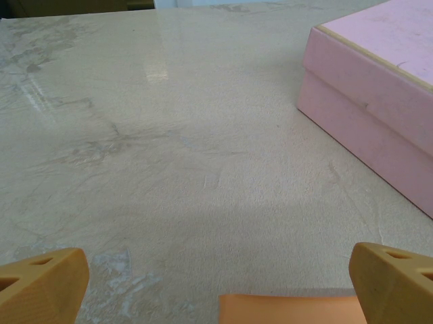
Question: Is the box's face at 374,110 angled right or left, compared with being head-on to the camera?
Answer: Left.

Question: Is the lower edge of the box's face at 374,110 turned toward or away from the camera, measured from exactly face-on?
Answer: Away from the camera.

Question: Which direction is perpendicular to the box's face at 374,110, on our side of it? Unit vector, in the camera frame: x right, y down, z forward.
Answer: [-0.85, 0.46, -0.25]

